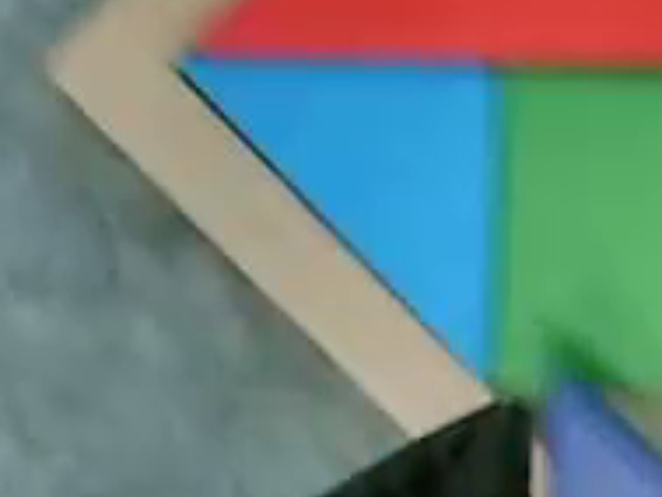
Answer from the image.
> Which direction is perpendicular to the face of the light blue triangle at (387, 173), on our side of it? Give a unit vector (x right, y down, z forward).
(-0.21, 0.15, -0.97)
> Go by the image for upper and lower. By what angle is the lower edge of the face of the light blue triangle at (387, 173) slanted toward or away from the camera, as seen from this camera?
Away from the camera by 6°
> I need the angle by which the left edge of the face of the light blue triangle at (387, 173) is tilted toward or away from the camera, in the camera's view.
Away from the camera by 10°
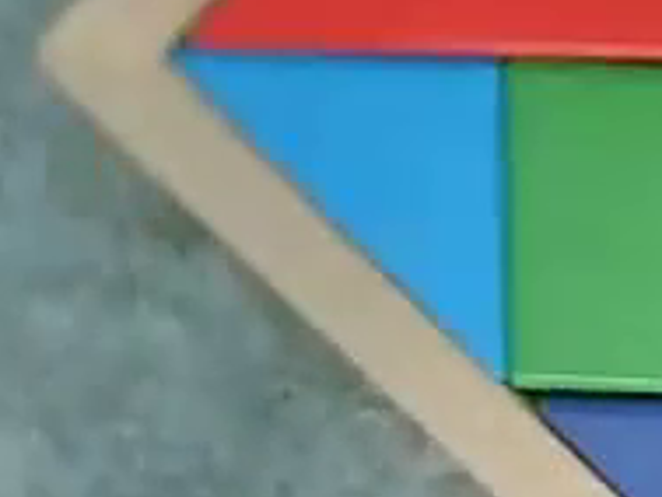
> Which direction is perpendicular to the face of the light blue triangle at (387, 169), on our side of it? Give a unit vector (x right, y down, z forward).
(-0.38, 0.14, -0.92)
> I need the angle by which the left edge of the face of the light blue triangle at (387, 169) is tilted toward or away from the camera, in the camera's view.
Away from the camera by 20°
